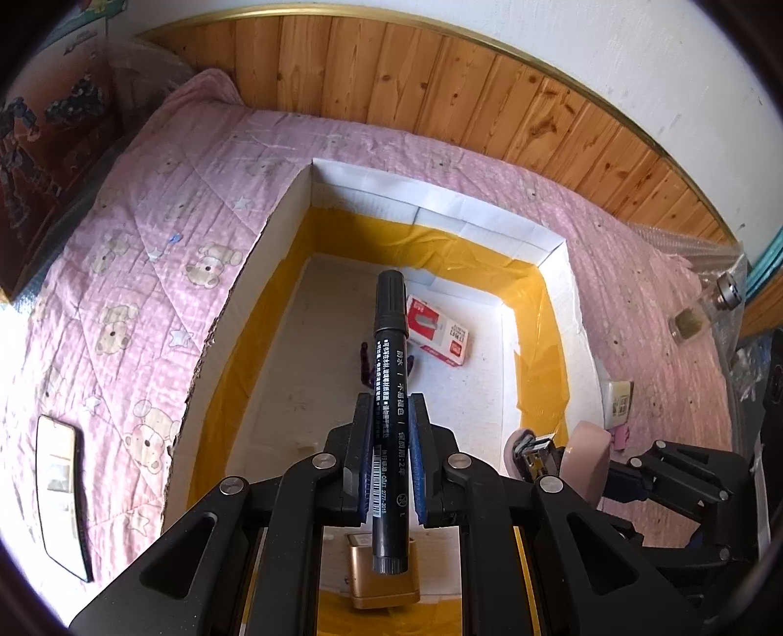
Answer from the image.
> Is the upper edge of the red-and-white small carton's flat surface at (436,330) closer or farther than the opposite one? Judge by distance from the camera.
farther
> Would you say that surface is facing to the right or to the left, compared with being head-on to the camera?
to the right
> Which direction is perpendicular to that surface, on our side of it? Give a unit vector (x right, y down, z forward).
x=0.48, y=-0.31, z=-0.82
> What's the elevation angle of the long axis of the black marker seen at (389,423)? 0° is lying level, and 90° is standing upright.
2°
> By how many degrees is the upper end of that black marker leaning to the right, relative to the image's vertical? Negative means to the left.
0
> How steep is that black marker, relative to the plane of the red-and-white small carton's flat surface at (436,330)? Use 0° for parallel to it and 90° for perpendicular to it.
8°
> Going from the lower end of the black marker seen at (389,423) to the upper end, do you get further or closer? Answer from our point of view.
further
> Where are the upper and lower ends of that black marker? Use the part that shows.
(389,270) and (389,574)
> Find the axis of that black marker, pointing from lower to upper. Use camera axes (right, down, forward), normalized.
x=-0.01, y=-0.87, z=0.50
